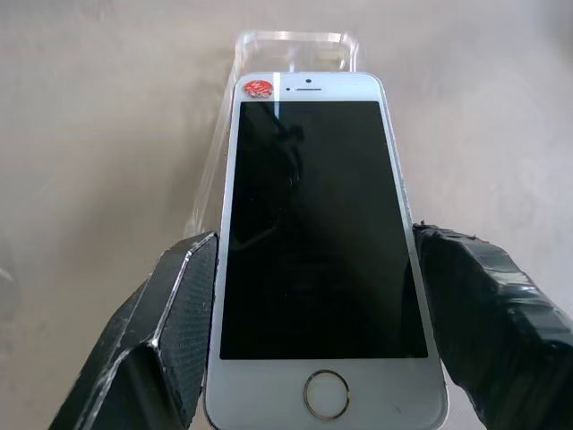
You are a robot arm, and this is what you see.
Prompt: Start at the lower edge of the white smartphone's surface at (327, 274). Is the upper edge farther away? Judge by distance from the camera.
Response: Yes.

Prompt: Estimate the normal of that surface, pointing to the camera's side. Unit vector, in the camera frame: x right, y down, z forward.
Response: x=-0.02, y=-0.54, z=-0.84

